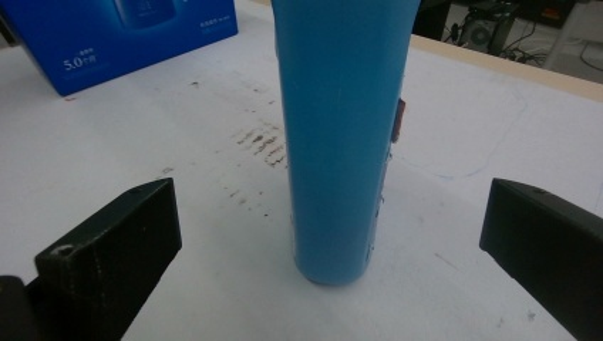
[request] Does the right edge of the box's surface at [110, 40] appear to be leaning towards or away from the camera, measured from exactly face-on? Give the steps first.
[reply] Normal (right, down, forward): x=0.70, y=0.50, z=-0.51
Result: away
